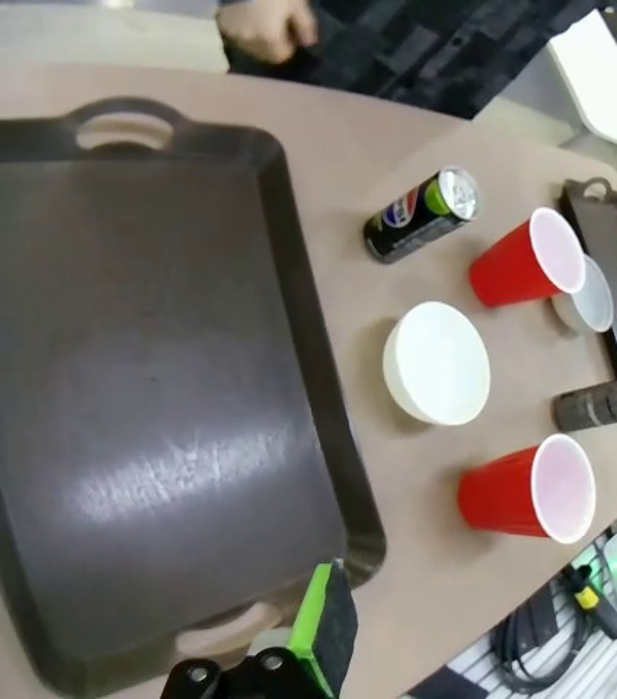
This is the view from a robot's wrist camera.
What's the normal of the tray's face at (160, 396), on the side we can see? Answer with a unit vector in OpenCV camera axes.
(0.48, -0.25, -0.84)
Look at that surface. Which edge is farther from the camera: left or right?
The right edge
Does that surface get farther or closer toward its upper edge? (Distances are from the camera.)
Farther
